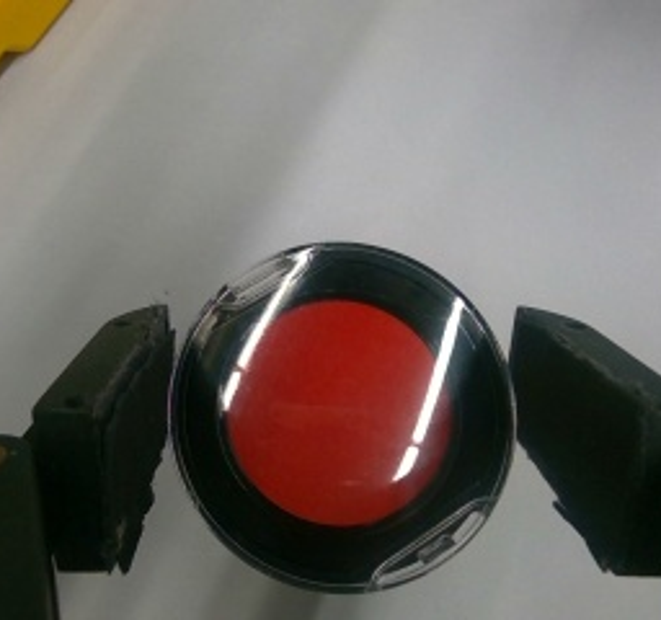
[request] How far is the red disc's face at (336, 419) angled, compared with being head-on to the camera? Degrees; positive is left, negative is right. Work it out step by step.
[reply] Normal (right, down, forward): x=0.08, y=-0.29, z=-0.95
Result: -5
